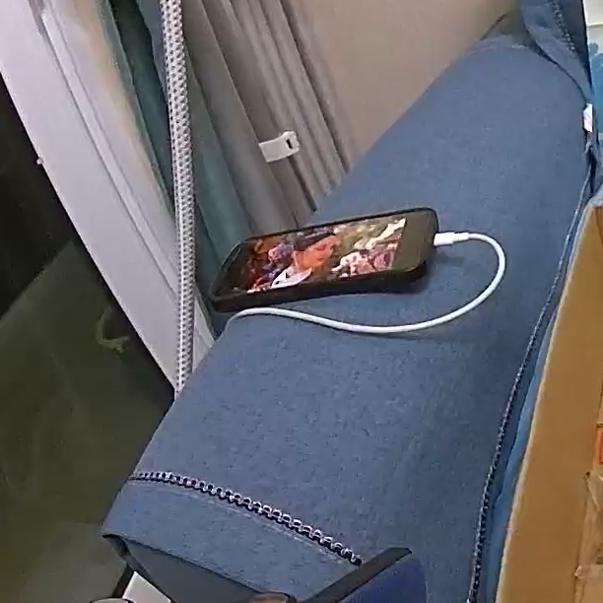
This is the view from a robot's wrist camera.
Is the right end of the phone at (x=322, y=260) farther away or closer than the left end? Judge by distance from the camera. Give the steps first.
Ends: right (x=440, y=240); left (x=206, y=283)
Axis, left to right (right, down, forward): [0.91, -0.14, -0.38]
Result: Closer
